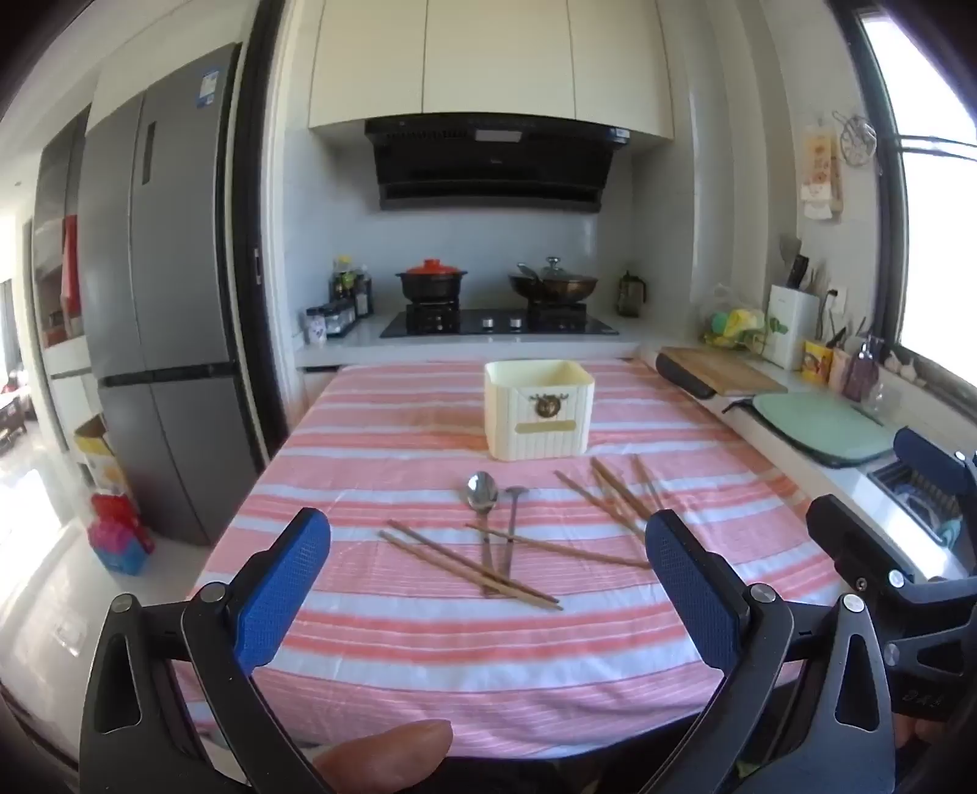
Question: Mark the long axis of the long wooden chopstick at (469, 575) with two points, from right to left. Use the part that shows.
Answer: (562, 609) and (378, 533)

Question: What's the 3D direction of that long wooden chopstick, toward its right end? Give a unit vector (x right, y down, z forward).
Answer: (0.88, 0.17, -0.44)

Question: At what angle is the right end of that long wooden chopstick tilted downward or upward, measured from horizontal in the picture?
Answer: downward by 22°

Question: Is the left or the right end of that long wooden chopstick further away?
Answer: the left end

